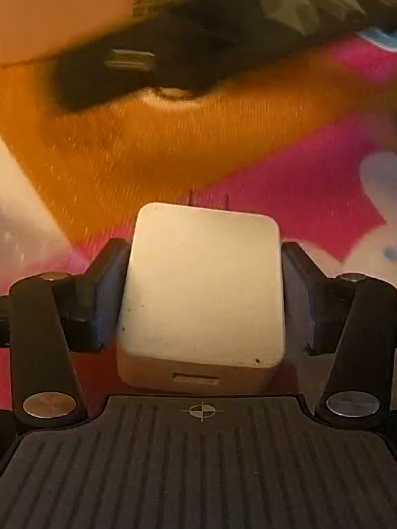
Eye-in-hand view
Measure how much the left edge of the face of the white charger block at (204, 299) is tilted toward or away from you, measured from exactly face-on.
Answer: 3 deg toward me
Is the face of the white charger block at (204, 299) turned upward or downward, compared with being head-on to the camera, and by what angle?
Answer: 28 deg upward
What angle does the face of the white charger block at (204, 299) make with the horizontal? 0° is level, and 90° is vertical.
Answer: 8 deg
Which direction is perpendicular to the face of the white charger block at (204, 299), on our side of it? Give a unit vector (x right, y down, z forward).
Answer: (0.04, -0.52, -0.85)
